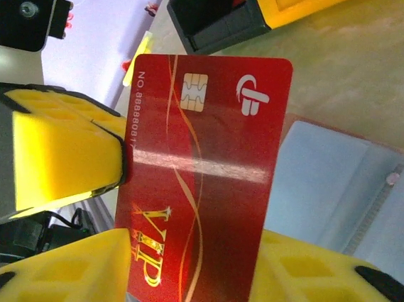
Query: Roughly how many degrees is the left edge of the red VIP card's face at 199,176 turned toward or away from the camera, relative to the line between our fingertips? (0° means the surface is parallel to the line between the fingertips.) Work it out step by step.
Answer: Normal (right, down, forward): [-0.50, 0.04, -0.86]
Line between the fingertips: [1.00, -0.03, 0.07]
Result: 34° away from the camera
